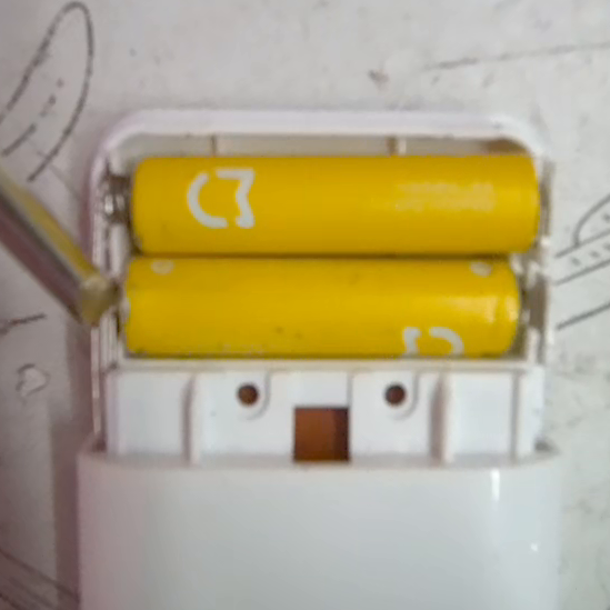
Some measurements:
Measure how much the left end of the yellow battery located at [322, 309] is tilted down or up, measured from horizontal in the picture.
down by 1°

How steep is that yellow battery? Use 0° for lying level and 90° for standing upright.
0°

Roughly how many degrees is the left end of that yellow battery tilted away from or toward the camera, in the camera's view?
toward the camera by 3°

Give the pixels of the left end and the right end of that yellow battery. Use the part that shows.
[122, 313] and [520, 305]

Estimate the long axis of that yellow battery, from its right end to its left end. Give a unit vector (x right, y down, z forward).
[-1.00, 0.02, -0.02]

